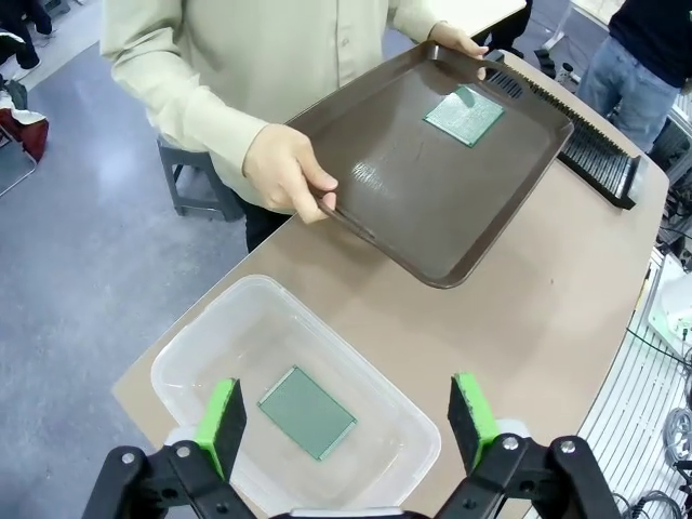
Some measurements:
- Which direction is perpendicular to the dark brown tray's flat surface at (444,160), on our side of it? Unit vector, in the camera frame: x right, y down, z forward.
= x=0.00, y=-0.44, z=-0.90
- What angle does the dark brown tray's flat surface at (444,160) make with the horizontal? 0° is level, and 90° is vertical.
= 5°
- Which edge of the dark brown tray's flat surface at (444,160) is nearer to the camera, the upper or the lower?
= lower
